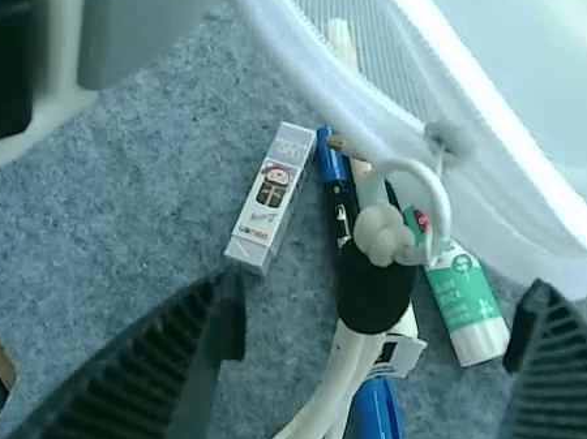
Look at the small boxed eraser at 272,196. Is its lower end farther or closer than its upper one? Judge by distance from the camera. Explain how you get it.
Ends: lower 243,268; upper 301,126
Axis, upper to lower (right, down, forward): (-0.35, 0.90, -0.27)
Result: Closer
